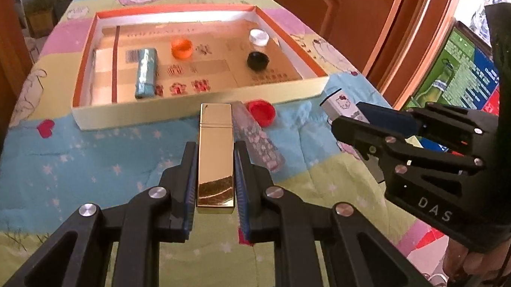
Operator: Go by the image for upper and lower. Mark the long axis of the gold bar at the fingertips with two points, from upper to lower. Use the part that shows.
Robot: <216, 103> and <215, 213>
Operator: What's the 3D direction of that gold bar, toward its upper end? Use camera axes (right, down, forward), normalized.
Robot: x=-0.08, y=-0.89, z=0.44
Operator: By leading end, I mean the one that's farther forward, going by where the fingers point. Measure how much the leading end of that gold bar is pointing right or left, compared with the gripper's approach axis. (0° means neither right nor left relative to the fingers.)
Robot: Right by 1 degree
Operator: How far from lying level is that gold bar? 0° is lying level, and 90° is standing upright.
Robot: 8 degrees
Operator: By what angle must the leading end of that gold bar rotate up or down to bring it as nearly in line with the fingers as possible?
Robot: Turn it down by 35 degrees
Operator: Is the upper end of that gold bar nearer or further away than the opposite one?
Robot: Further away
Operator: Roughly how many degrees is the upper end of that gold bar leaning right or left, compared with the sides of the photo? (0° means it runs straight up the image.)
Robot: Right by 1 degree
